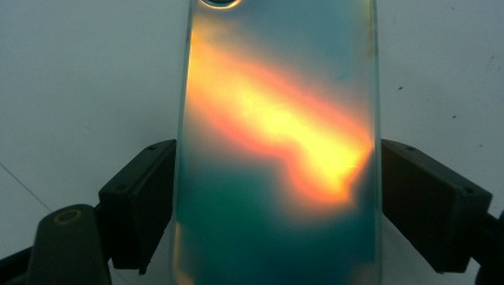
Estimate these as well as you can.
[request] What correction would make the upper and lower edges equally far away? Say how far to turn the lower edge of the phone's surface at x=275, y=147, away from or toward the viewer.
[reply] turn it away from the viewer by 8°
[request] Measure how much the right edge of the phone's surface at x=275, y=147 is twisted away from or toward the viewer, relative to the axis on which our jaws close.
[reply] toward by 3°
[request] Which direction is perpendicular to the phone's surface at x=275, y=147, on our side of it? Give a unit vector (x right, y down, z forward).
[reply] x=-0.04, y=-0.17, z=-0.99
